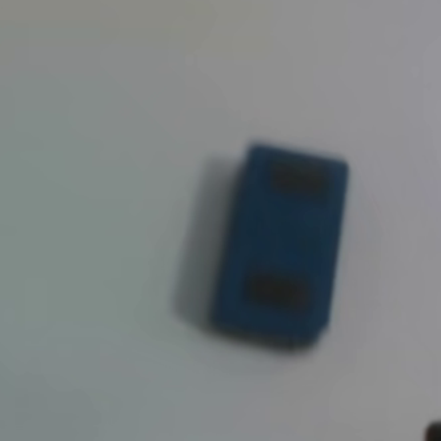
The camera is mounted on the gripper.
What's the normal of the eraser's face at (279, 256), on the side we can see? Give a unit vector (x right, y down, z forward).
[0.14, -0.41, -0.90]
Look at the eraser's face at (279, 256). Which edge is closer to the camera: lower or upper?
The lower edge
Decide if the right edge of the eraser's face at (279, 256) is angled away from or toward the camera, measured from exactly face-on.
Away from the camera
